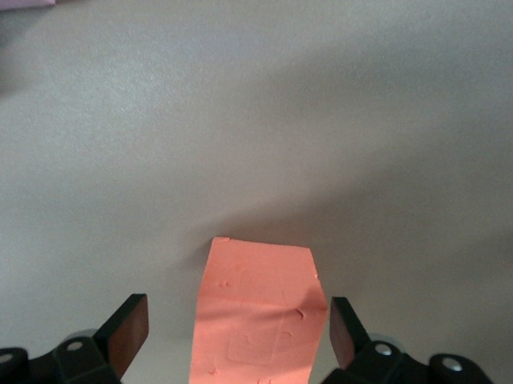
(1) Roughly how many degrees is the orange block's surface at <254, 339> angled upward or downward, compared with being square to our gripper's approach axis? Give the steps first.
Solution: Normal (right, down, forward): x=-0.01, y=0.29, z=-0.96
Fingers: x=0.01, y=-0.08, z=1.00
Result: Down by 13 degrees
